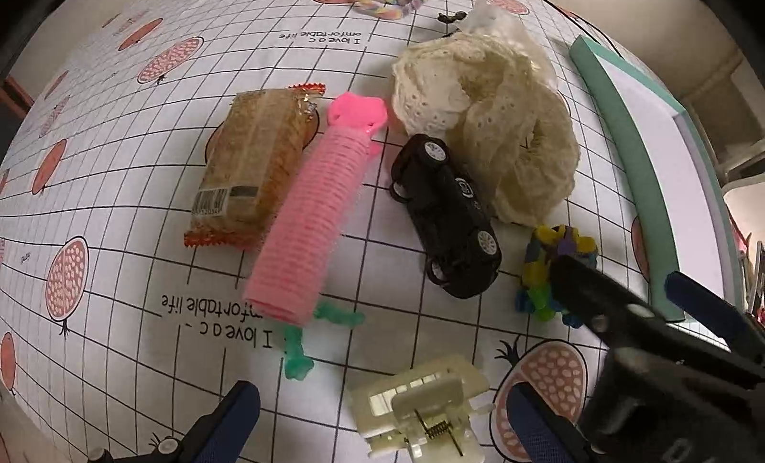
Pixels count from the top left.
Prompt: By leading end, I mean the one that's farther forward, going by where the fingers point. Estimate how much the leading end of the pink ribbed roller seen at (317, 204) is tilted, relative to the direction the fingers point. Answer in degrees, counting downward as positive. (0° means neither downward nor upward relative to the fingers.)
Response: -54

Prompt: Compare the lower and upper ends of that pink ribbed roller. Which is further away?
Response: The upper end.

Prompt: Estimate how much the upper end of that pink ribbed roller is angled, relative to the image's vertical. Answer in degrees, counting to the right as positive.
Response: 23

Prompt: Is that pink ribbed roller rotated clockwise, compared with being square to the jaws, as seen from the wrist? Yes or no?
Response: Yes.

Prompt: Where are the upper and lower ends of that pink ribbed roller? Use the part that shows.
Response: (371, 94) and (274, 319)

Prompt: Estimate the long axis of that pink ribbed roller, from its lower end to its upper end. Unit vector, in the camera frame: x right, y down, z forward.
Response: [0.21, -0.81, 0.54]

